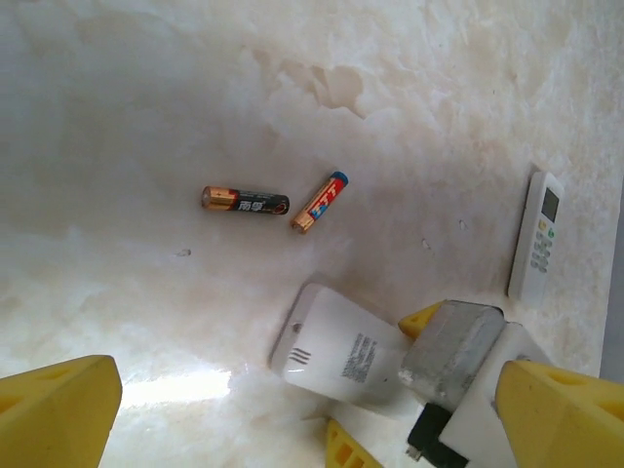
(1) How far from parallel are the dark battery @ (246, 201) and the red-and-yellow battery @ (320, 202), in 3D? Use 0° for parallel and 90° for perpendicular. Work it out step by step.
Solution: Ends: right (289, 206); left (202, 196)
Axis, left to right (right, down, forward): x=0.78, y=0.05, z=0.62
Other ends: upper (343, 174); lower (296, 230)
Other axis, lower to upper: x=0.58, y=-0.72, z=0.39
Result: 49°
